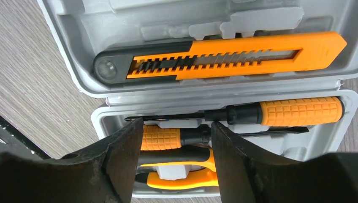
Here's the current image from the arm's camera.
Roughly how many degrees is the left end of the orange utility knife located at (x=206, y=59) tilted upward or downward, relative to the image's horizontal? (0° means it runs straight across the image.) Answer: Downward by 5 degrees.
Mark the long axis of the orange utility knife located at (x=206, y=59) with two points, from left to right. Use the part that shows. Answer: (x=94, y=70) and (x=345, y=47)
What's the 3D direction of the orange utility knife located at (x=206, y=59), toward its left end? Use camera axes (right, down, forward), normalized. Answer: x=-0.99, y=0.07, z=0.10
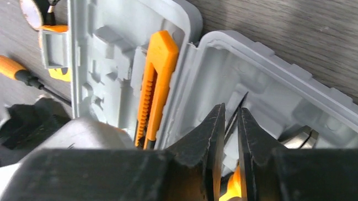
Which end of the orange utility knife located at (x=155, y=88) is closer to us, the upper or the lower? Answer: The upper end.
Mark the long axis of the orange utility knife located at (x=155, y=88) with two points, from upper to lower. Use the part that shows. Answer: (x=167, y=31) and (x=142, y=148)
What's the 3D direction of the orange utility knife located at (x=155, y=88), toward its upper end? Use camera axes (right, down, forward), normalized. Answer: x=0.20, y=-0.71, z=-0.67
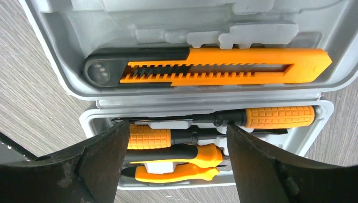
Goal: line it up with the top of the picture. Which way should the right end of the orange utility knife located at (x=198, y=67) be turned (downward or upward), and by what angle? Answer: Turn it downward by 1 degree.
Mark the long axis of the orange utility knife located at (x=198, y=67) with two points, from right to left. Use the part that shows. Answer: (x=330, y=66) and (x=82, y=69)
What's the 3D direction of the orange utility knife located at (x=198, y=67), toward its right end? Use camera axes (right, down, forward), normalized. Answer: x=1.00, y=-0.01, z=0.01
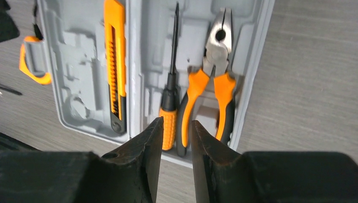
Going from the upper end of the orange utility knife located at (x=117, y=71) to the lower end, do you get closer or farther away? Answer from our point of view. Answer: Farther away.
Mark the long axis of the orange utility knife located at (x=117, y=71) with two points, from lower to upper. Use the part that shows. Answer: (x=120, y=134) and (x=113, y=0)
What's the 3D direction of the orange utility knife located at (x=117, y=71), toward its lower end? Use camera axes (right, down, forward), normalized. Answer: x=-0.08, y=0.92, z=0.38
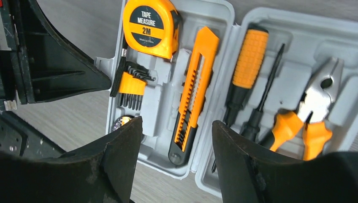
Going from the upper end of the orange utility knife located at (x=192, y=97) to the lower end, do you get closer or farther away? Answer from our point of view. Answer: Farther away.
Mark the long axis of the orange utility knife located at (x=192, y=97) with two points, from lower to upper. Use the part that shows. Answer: (x=176, y=165) and (x=209, y=27)
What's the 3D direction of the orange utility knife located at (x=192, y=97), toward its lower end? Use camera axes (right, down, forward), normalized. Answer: x=-0.21, y=0.94, z=0.27
